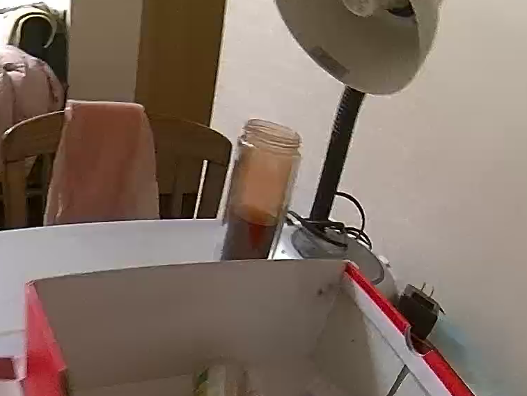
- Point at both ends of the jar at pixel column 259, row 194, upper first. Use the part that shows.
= column 275, row 123 and column 241, row 265
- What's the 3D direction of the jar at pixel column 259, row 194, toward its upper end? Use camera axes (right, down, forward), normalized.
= x=0.26, y=-0.91, z=-0.32
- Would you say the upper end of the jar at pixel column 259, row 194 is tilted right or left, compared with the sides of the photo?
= right
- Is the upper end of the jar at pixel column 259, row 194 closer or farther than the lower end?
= closer
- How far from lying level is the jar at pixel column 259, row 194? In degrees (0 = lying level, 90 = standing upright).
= 88°
